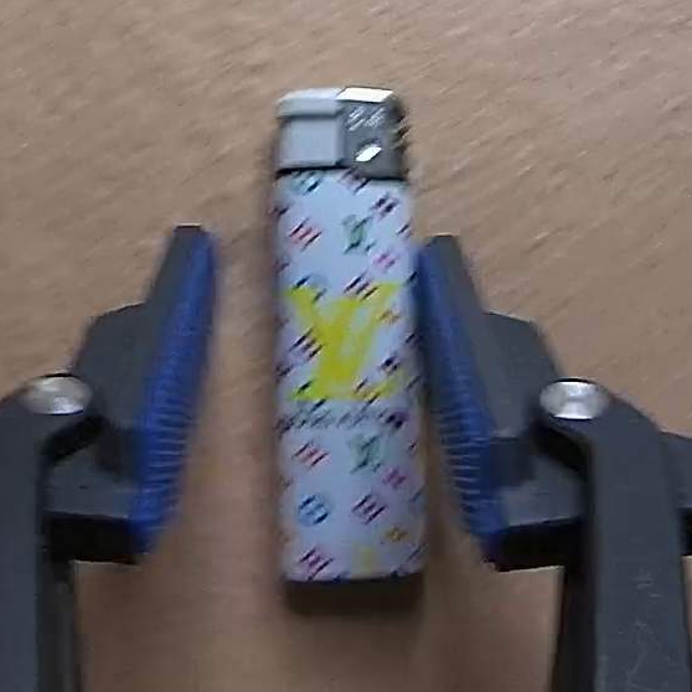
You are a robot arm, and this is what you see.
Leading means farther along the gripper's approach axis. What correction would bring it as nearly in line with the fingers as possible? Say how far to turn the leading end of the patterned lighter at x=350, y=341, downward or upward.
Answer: Turn it downward by 54°.
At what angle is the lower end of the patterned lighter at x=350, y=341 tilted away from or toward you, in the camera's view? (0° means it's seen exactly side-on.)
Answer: Away from me by 1°.
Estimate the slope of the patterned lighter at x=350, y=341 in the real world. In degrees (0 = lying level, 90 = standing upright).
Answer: 4°.
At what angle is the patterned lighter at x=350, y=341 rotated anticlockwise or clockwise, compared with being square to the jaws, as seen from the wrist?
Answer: Anticlockwise by 4°.
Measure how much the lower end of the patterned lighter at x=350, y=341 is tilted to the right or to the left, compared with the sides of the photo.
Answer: To the right by 3°.
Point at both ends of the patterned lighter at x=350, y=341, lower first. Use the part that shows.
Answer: x=363, y=590 and x=335, y=88
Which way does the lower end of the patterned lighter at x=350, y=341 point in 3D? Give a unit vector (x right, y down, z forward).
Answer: x=0.06, y=1.00, z=0.03
